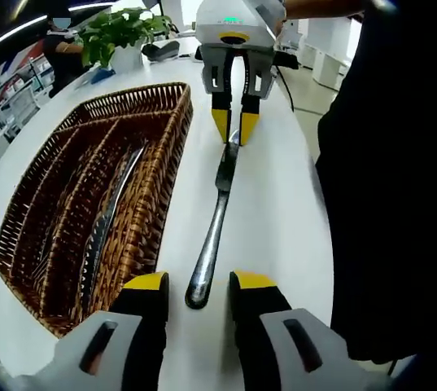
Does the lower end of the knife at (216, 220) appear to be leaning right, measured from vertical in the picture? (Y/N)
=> N
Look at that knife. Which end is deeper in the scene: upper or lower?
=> The upper end
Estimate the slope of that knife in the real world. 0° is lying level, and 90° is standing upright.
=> 0 degrees
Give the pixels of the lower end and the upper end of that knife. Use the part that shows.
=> (194, 309) and (234, 129)
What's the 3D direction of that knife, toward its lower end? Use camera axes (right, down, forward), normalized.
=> [-0.18, 0.83, -0.53]
